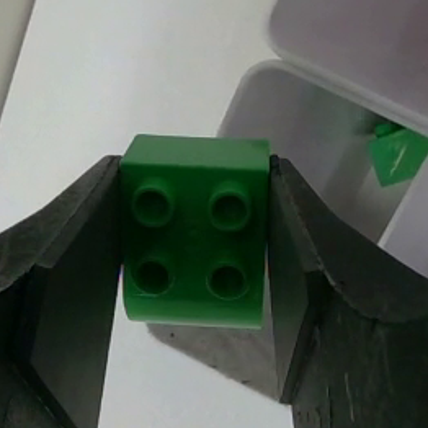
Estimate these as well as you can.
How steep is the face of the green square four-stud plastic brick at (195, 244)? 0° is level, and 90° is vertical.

33°.

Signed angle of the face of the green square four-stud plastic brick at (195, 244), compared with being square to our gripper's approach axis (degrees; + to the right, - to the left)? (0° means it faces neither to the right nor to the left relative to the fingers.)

-4

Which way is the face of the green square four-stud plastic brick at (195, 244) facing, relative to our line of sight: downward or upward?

Downward.

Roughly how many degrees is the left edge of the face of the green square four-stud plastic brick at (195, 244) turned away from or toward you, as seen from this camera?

6° away from me.

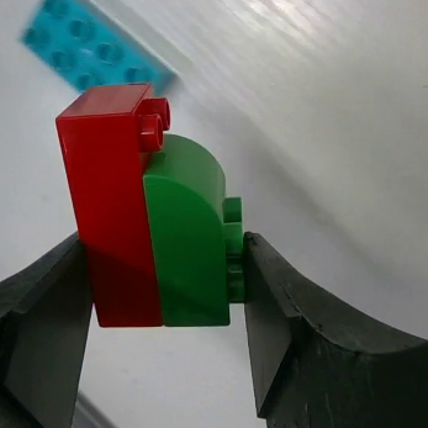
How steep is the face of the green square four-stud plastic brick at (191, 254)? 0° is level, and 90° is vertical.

15°.

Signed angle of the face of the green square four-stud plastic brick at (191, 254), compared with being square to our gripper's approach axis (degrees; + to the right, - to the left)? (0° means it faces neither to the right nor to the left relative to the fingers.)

-5

